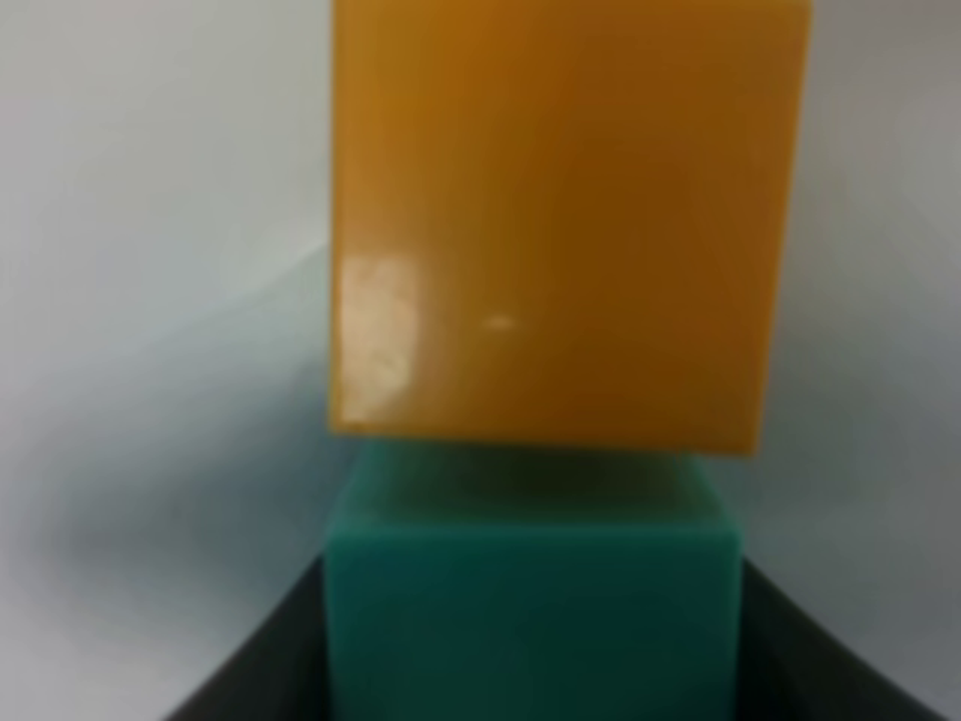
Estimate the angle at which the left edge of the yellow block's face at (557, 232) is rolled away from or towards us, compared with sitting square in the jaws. 3 deg away from us
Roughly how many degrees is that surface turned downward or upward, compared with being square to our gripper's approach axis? 13 deg upward
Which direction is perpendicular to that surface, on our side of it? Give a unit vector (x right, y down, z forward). [-0.04, 0.15, -0.99]
